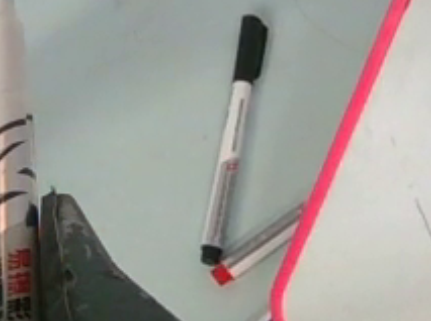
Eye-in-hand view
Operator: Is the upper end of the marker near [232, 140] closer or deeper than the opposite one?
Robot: Deeper.
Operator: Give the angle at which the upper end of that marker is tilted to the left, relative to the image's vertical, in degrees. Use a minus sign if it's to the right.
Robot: -12
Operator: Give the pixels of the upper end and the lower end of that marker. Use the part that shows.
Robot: [258, 16] and [205, 264]
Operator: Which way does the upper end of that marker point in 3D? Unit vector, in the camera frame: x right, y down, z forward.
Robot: [0.19, -0.89, 0.41]
